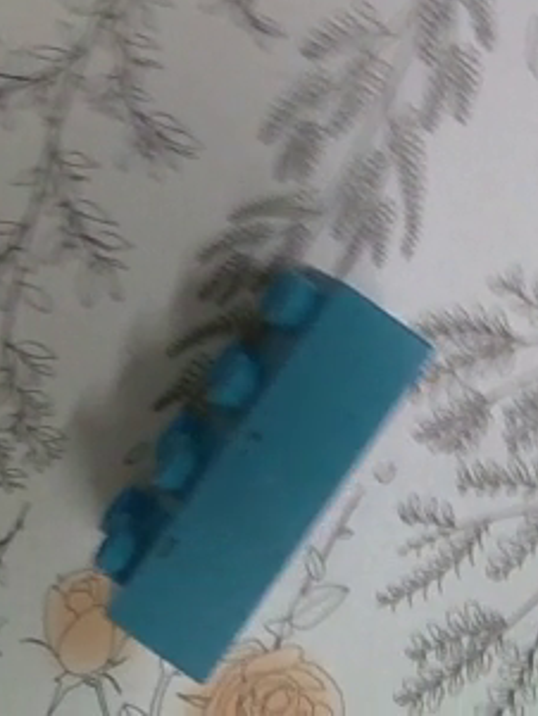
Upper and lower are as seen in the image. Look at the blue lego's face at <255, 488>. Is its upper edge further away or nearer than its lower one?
nearer
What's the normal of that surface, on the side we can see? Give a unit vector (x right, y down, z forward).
(0.12, 0.18, -0.98)
